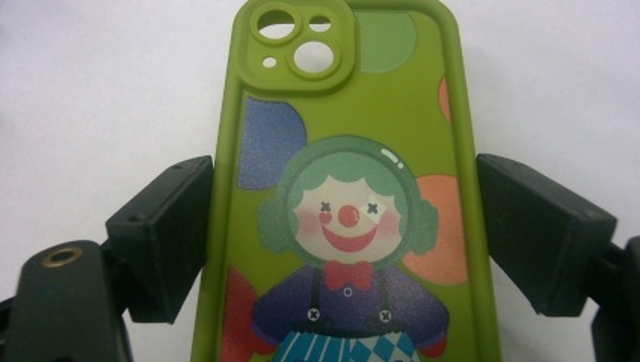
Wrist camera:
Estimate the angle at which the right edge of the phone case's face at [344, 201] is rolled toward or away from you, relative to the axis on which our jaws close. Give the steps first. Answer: Normal (right, down, forward): (-0.01, -0.32, -0.95)
Line between the fingertips: (1.00, 0.01, 0.01)
Result: 1° toward me
